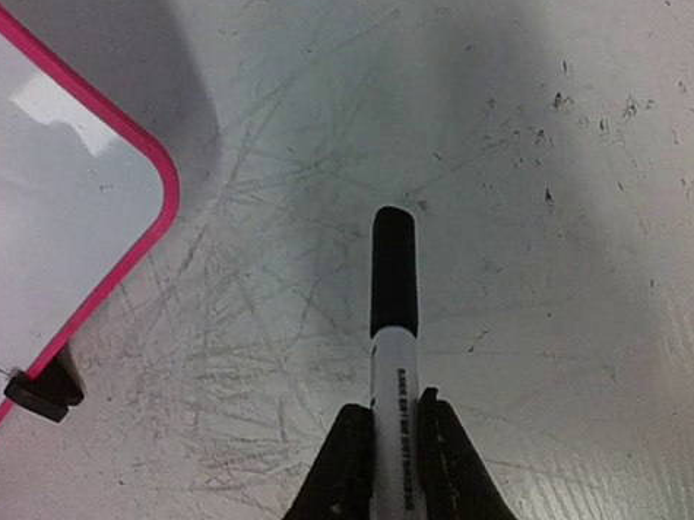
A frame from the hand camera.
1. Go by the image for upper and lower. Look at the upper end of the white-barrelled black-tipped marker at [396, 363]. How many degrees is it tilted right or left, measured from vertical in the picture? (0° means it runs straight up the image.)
0 degrees.
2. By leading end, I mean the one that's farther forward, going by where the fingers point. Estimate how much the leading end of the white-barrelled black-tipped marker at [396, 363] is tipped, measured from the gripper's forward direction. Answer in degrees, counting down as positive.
-3
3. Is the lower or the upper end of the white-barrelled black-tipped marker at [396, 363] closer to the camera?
The lower end.
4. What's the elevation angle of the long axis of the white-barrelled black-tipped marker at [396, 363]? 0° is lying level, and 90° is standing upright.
49 degrees.
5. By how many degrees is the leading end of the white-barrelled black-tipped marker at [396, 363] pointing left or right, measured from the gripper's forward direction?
0 degrees.
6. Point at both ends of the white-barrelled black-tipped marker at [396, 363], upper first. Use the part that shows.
[395, 207] and [396, 519]
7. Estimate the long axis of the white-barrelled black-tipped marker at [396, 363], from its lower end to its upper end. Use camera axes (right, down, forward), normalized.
[0.08, -0.64, 0.77]
